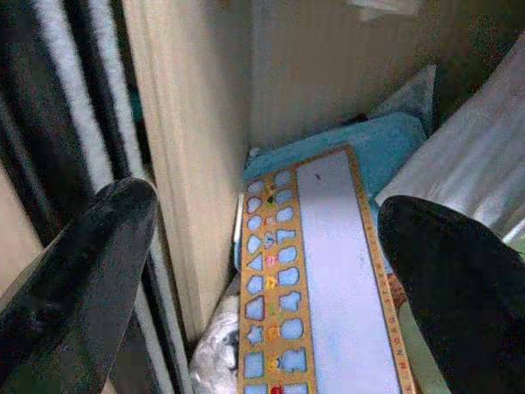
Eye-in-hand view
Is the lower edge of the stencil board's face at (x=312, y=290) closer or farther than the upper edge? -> closer
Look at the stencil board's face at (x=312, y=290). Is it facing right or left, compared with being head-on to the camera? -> left
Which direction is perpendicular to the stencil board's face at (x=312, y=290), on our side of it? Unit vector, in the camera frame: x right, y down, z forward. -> [-0.40, -0.50, -0.76]
